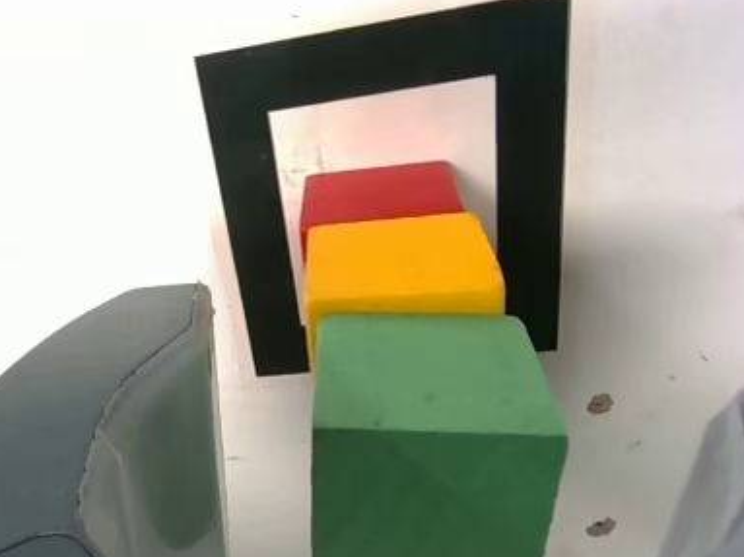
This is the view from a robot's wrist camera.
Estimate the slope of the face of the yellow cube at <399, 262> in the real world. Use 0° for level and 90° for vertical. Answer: 88 deg
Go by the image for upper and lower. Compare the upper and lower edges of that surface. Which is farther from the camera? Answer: The upper edge
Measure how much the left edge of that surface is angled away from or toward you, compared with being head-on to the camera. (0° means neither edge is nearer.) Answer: Away from me by 4 deg
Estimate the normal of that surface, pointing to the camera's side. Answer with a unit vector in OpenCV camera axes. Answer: x=-0.05, y=-0.88, z=-0.47
